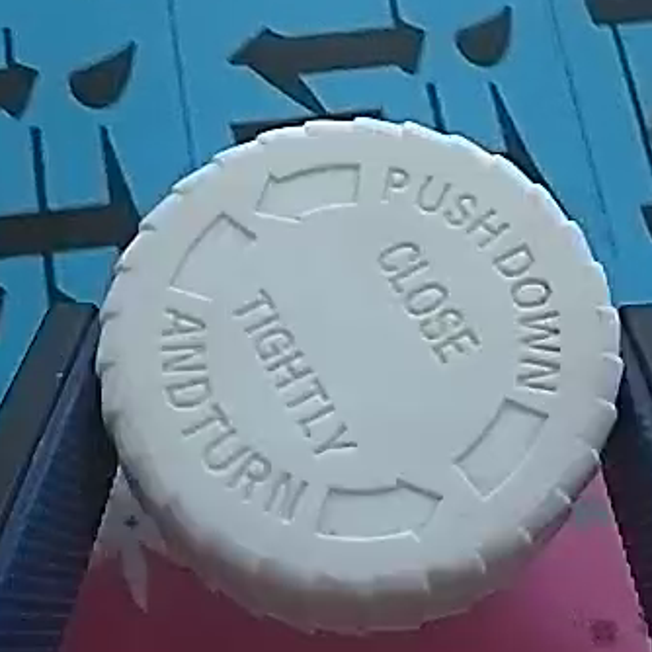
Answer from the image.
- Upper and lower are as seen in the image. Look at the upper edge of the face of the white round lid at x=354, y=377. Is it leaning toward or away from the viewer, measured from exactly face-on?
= Away from the viewer.
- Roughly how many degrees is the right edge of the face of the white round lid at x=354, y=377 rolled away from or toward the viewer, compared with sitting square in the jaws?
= Away from the viewer by 2 deg.
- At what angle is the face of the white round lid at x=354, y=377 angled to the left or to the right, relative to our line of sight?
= To the right by 3 deg.
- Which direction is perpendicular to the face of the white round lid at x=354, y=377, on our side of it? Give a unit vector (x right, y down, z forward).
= (0.02, -0.29, -0.96)
